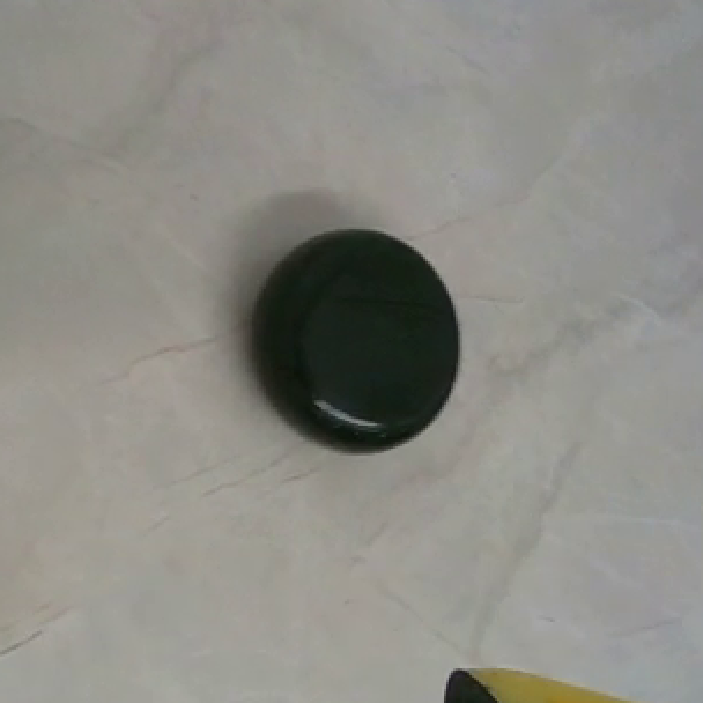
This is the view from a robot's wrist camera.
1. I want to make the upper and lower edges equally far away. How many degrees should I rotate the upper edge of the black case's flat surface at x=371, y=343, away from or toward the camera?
Turn it 7° toward the camera.
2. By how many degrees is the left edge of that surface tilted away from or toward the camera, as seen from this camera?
34° toward.
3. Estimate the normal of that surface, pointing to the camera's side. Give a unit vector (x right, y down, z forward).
(0.54, -0.10, -0.84)
